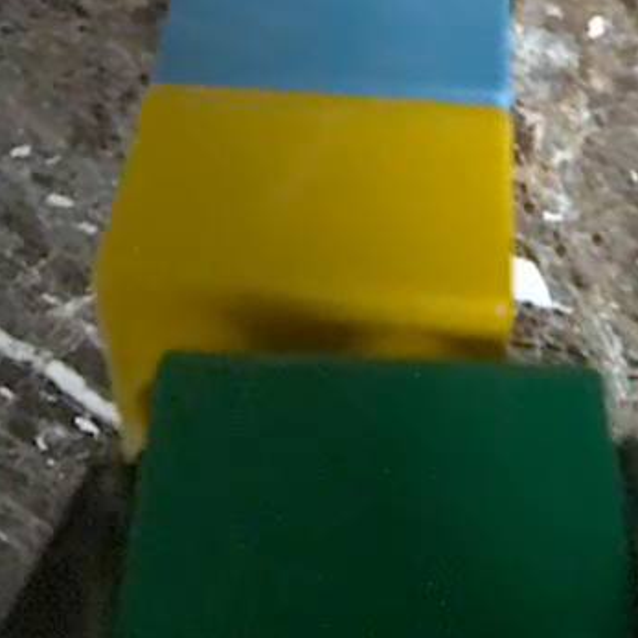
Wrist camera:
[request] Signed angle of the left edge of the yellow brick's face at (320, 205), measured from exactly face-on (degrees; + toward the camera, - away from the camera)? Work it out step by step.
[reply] Normal (right, down, forward): [-0.06, -0.51, -0.86]
Result: -4
